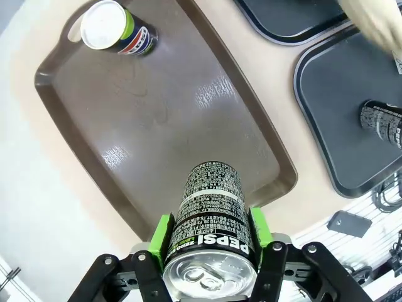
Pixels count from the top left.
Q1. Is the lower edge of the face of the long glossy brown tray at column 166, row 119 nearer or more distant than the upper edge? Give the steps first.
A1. Normal (right, down, forward): x=-0.10, y=0.33, z=-0.94
Result: more distant

